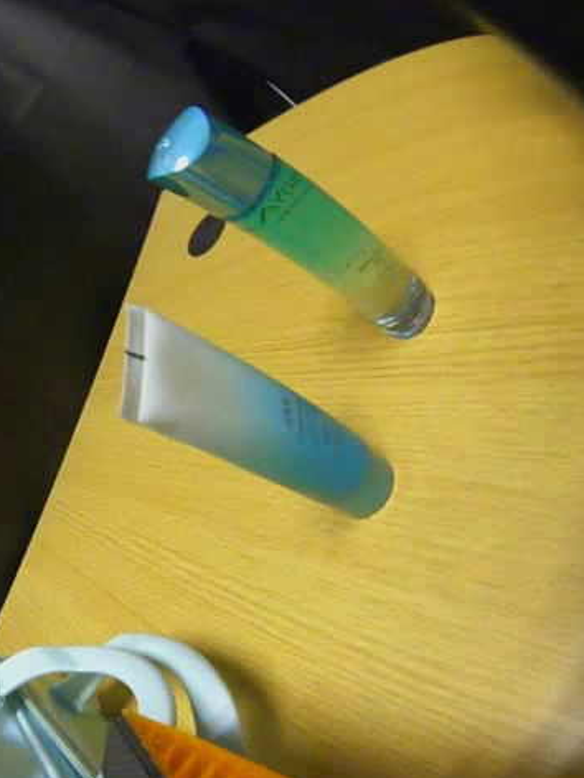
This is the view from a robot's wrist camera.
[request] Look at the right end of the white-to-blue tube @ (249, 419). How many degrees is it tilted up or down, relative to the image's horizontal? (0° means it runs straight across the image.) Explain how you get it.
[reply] Ends: right (386, 501); left (103, 348)
Result: Down by 28 degrees
